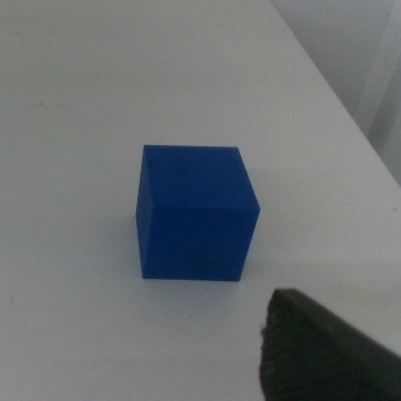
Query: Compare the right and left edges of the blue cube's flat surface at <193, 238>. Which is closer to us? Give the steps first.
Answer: Normal (right, down, forward): [0.13, 0.70, -0.71]
Result: Left
